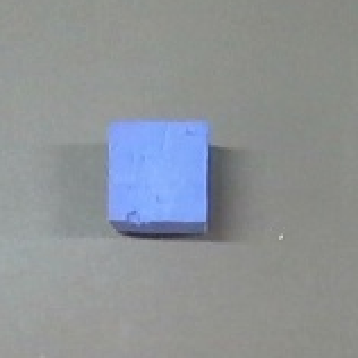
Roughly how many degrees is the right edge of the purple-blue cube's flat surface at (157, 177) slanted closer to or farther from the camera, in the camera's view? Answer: closer to the camera by 2 degrees
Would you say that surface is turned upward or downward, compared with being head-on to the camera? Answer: upward
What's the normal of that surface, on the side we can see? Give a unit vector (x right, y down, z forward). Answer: x=-0.01, y=-0.16, z=-0.99
